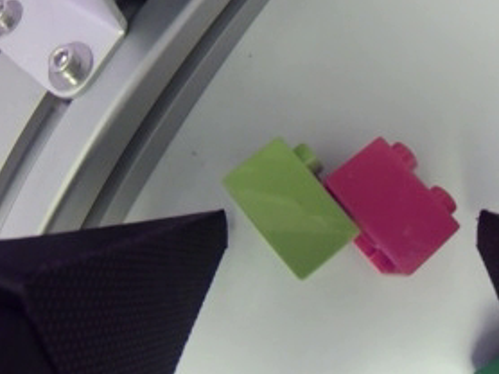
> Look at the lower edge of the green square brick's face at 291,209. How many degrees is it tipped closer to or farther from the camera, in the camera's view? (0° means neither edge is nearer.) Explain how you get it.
Normal (right, down, forward): [-0.14, -0.19, -0.97]
Result: closer by 8 degrees
